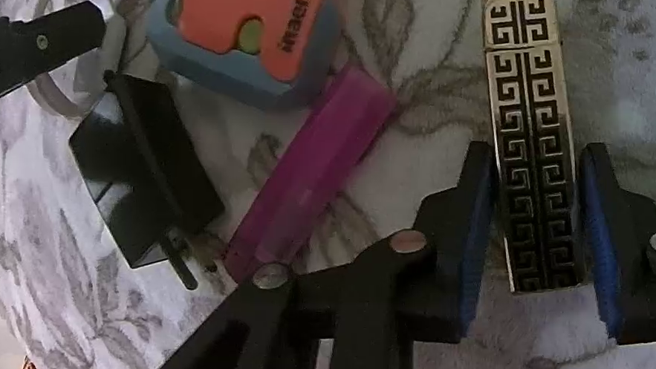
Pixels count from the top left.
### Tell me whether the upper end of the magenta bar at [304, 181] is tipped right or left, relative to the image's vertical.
Right

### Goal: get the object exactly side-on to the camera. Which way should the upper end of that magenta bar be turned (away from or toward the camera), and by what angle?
Turn it 19° away from the camera

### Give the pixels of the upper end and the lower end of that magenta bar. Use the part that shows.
[378, 81] and [237, 282]

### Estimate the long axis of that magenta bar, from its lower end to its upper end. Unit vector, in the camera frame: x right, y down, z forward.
[0.57, -0.77, -0.27]

